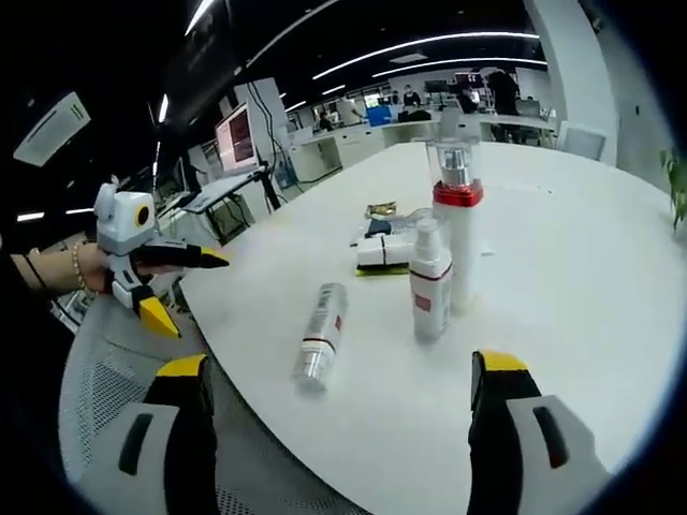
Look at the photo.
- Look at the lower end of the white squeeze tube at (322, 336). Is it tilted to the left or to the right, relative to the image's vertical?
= Left.
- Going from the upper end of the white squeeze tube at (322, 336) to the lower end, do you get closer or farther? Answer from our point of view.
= Closer.
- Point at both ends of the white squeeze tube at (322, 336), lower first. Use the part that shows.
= (305, 388) and (338, 283)
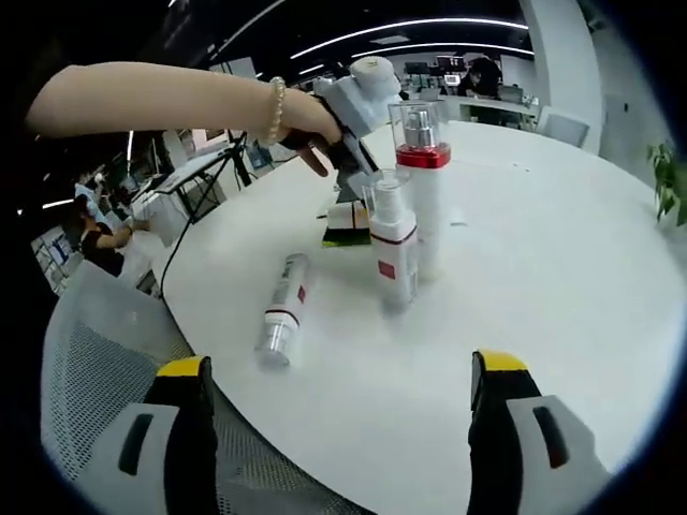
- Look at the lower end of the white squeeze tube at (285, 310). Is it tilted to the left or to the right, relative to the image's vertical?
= Left.
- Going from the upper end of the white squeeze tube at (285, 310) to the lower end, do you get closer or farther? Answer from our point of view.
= Closer.
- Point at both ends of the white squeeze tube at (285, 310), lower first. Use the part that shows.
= (270, 366) and (302, 254)
